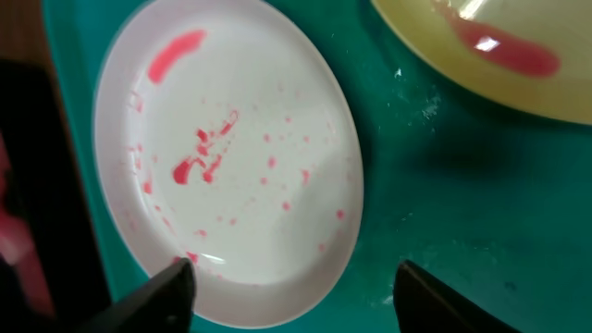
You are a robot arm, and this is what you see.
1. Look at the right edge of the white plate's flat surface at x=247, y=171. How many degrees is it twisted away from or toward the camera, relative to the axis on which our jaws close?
toward by 27 degrees
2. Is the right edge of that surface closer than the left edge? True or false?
true
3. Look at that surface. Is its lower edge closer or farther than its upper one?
farther
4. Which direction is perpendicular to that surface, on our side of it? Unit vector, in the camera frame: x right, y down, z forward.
x=-0.45, y=0.19, z=-0.87
